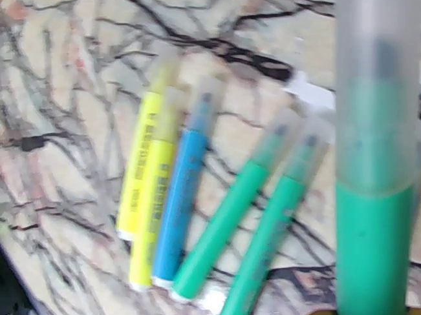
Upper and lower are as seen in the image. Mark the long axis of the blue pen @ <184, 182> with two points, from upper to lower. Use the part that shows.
<214, 76> and <162, 286>
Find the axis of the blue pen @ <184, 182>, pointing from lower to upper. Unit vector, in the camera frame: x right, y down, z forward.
x=0.27, y=-0.96, z=0.10
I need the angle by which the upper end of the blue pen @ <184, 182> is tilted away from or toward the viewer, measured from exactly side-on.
Away from the viewer by 2°
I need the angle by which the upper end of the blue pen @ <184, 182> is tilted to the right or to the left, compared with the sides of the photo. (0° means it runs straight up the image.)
To the right by 14°
